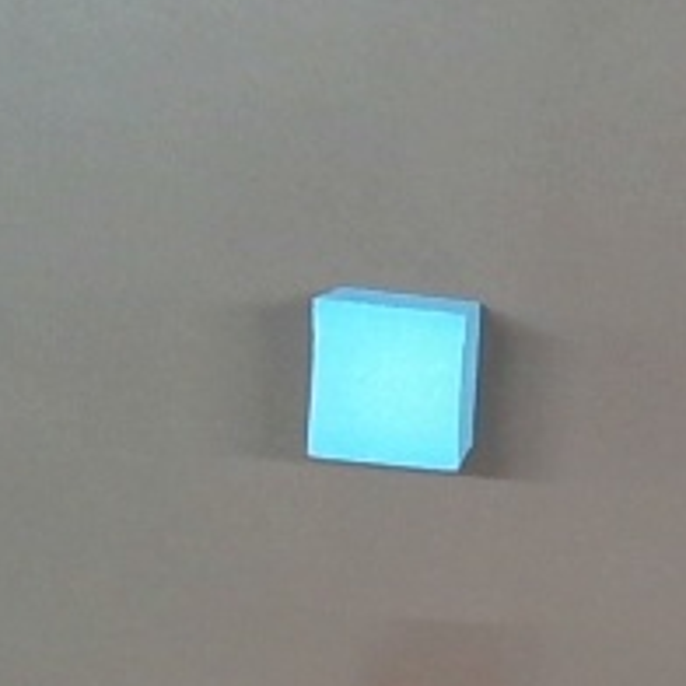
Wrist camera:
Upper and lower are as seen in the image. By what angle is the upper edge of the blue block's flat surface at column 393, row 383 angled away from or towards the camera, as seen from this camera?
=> 6 degrees towards the camera
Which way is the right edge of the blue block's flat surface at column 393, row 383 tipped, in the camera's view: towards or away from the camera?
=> Towards the camera
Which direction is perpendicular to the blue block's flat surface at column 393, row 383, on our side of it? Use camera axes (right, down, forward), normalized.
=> [-0.17, 0.08, -0.98]
